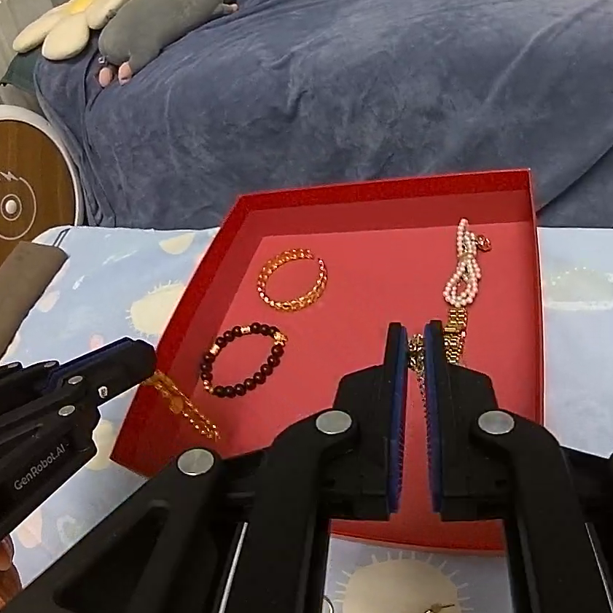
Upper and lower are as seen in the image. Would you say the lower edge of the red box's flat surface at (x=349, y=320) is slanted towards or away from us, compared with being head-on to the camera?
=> Towards.
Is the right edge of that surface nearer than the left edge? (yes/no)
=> Yes.
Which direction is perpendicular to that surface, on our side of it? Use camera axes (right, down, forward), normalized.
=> [-0.38, -0.58, -0.72]
